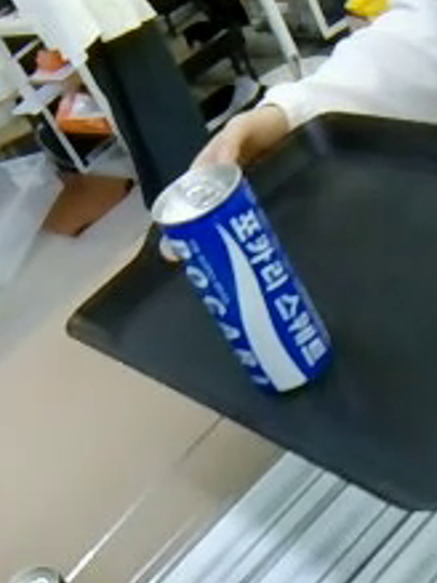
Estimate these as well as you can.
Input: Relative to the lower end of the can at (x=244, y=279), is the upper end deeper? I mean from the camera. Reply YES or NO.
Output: NO
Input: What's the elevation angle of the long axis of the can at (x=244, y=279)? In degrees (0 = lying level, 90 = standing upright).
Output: 85 deg
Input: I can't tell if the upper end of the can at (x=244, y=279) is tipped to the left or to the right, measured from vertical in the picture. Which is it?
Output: left
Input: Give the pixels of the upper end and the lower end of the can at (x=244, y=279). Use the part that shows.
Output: (x=186, y=172) and (x=303, y=385)
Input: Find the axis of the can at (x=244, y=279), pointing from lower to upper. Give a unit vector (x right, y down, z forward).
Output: [-0.45, -0.78, -0.44]
